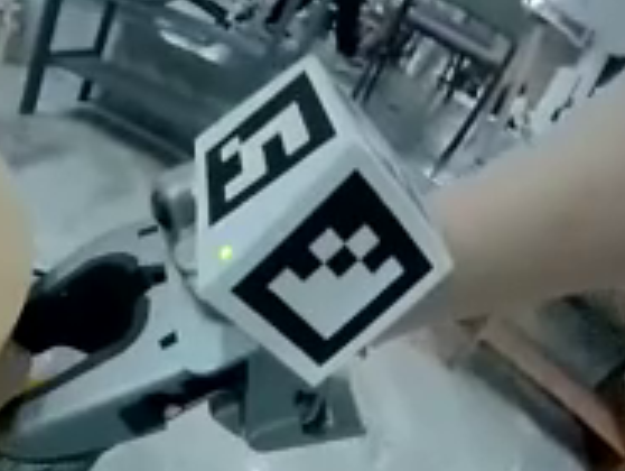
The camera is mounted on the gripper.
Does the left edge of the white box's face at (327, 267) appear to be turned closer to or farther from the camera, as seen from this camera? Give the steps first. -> Normal (right, down, forward): (0.34, 0.41, -0.85)
Result: Closer to the camera
